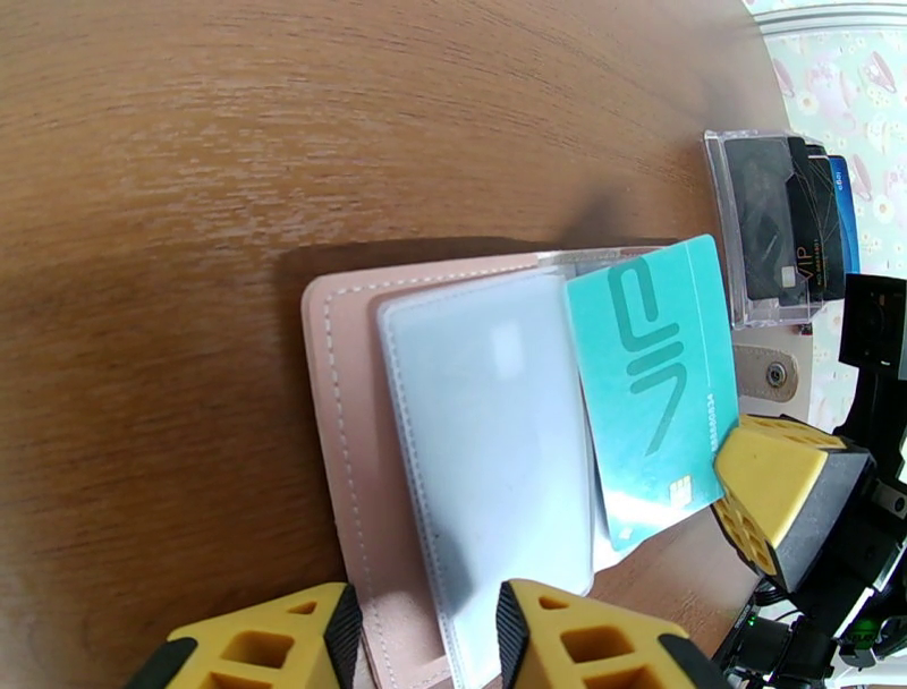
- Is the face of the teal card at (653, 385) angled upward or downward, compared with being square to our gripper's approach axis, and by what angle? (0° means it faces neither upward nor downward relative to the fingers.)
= upward by 18°
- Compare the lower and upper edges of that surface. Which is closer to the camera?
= the upper edge
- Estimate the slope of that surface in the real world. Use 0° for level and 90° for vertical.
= 23°
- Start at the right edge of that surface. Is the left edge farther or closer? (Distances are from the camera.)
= closer
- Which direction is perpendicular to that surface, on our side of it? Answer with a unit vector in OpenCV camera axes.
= [0.27, 0.14, -0.95]
